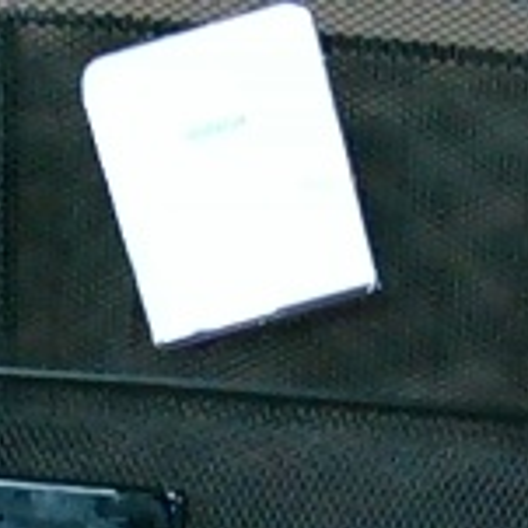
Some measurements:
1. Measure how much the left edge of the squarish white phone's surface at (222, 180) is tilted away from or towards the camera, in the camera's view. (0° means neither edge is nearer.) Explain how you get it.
Normal (right, down, forward): x=-0.06, y=0.18, z=-0.98
Result: Away from the camera by 5 degrees
